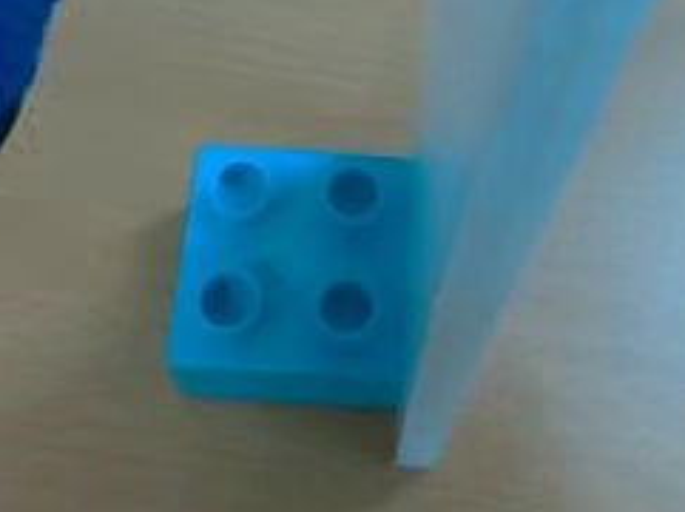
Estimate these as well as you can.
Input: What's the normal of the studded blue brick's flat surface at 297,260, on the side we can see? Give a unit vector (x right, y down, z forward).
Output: (0.03, -0.26, -0.97)
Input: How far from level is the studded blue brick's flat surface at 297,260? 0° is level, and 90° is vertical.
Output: 1°
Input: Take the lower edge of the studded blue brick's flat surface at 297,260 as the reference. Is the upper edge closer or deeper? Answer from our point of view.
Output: deeper
